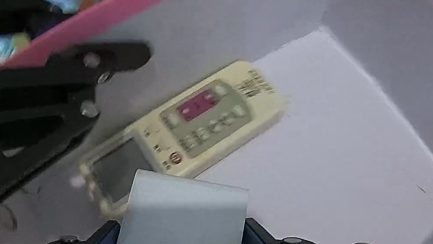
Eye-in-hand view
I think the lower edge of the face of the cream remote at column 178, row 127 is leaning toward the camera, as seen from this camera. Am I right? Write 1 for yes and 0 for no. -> 1
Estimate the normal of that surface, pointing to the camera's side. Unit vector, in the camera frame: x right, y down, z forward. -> [0.00, -0.45, -0.89]
